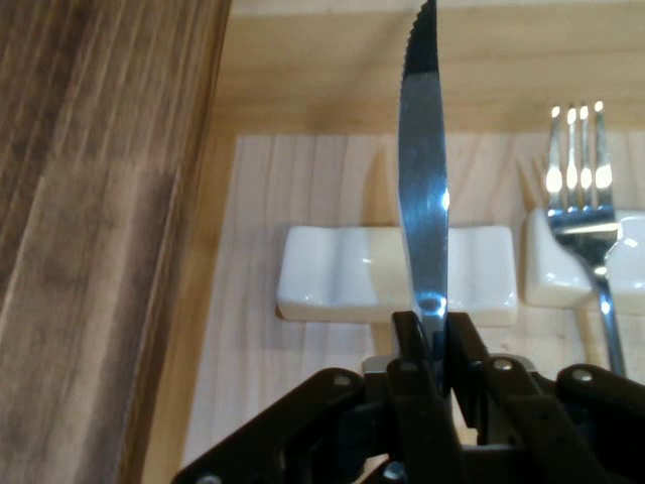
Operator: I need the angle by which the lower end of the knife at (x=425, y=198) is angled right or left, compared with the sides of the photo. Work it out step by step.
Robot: Ends: lower (x=433, y=386); upper (x=419, y=2)
Result: 2° right
